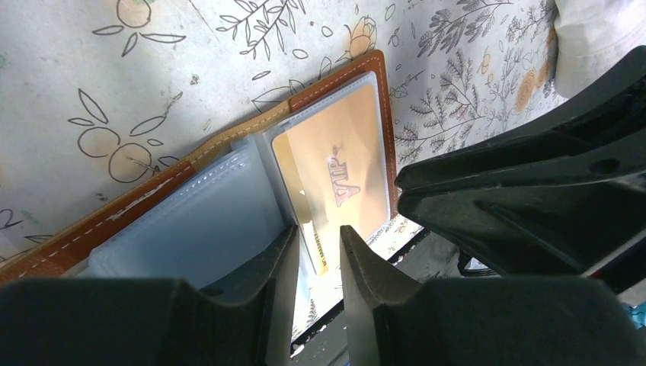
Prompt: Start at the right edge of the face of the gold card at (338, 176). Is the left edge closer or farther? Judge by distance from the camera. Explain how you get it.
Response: Normal (right, down, forward): (0.65, 0.36, -0.67)
Result: Closer.

